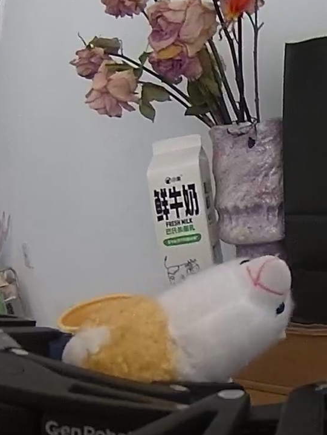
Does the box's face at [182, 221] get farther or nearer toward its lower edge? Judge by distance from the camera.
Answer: farther
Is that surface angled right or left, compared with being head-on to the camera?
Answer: left
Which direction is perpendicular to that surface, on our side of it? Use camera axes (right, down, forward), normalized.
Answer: (-0.28, 0.14, -0.95)
